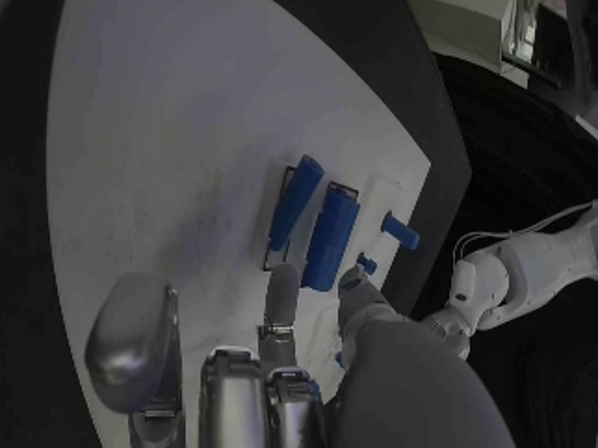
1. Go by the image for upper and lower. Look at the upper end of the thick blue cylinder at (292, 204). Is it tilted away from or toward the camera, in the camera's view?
toward the camera
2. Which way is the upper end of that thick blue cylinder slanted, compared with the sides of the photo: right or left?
right
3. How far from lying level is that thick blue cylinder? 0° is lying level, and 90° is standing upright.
18 degrees
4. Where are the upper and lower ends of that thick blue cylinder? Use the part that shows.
(315, 160) and (270, 249)
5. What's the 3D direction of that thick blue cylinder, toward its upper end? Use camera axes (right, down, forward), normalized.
(0.51, -0.77, -0.39)
